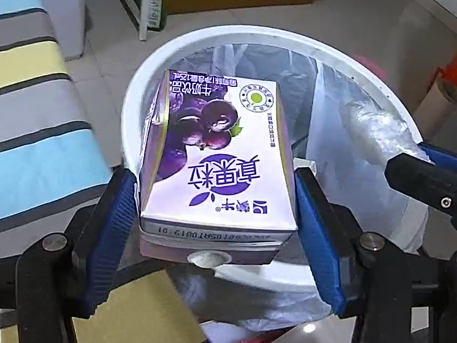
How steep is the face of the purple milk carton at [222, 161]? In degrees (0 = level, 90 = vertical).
7 deg
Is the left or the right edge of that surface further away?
right
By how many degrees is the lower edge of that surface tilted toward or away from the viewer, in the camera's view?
toward by 34 deg
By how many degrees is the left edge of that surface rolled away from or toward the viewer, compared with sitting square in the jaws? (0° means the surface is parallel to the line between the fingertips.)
toward by 5 deg
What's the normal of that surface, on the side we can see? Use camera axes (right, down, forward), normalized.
[0.14, -0.53, -0.84]
